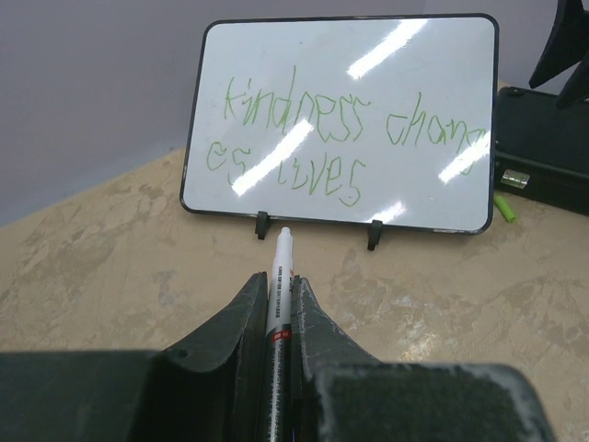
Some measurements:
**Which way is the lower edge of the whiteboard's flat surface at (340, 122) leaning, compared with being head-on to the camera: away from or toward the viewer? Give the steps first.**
Normal (right, down, forward): x=-0.19, y=-0.13, z=-0.97
Result: Toward.

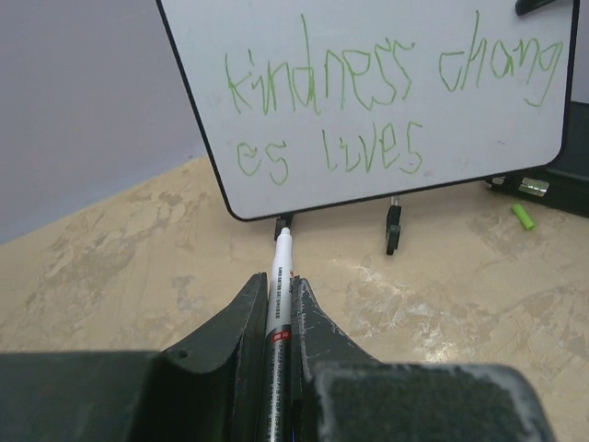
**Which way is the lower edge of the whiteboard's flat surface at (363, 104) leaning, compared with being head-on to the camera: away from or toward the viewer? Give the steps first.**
Normal (right, down, forward): x=-0.05, y=0.48, z=-0.87
Result: Away.

